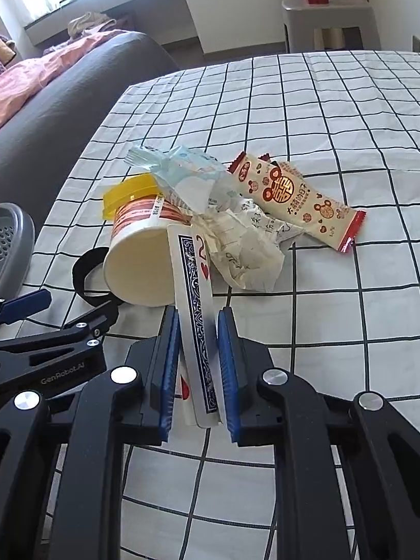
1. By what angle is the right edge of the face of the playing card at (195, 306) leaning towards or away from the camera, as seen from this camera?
Away by 34°
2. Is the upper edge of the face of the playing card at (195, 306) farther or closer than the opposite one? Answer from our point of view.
Farther
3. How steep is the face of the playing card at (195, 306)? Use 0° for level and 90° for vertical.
48°
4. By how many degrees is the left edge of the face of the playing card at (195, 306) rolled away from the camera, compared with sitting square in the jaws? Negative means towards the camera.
-32
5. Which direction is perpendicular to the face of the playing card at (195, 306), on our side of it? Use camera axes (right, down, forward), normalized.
[0.56, -0.41, -0.72]
